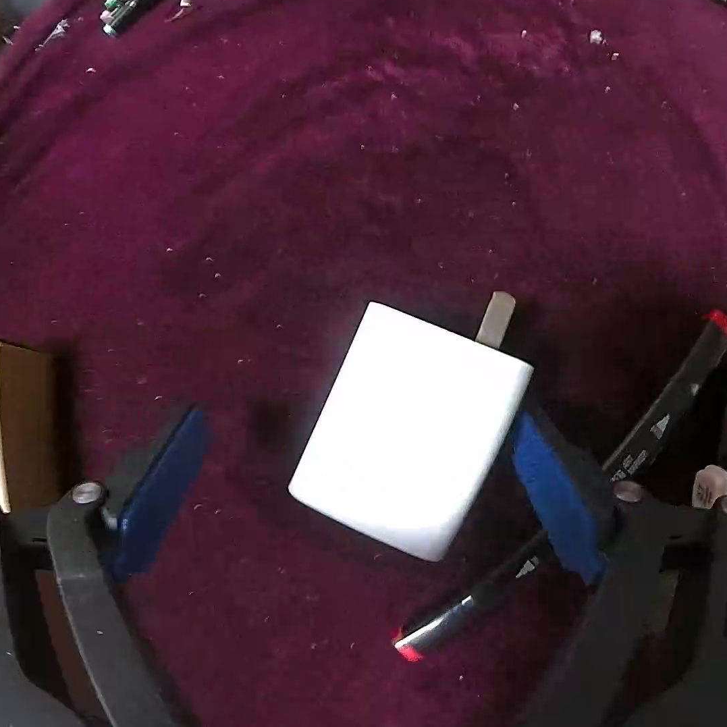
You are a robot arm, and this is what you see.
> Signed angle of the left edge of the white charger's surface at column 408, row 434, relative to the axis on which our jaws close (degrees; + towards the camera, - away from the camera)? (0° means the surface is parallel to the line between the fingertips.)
-12
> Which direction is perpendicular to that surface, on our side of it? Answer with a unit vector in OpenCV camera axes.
(-0.18, -0.04, -0.98)
